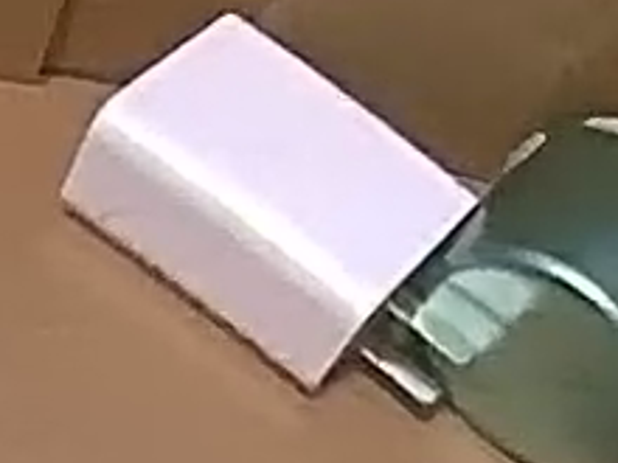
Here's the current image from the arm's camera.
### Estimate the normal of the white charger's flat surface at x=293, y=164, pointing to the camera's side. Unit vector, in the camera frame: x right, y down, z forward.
(0.39, -0.61, -0.69)

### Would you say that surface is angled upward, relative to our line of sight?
Yes

